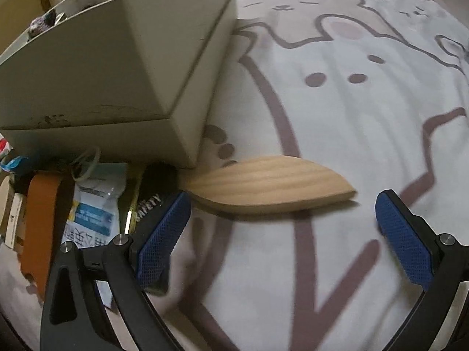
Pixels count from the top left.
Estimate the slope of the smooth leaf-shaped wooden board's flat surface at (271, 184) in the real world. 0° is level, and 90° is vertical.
3°
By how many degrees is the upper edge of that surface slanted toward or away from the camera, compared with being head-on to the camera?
29° away from the camera
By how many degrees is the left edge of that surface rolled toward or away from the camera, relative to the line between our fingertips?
4° away from the camera
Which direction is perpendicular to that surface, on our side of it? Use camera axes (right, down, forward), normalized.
[-0.24, -0.52, -0.82]
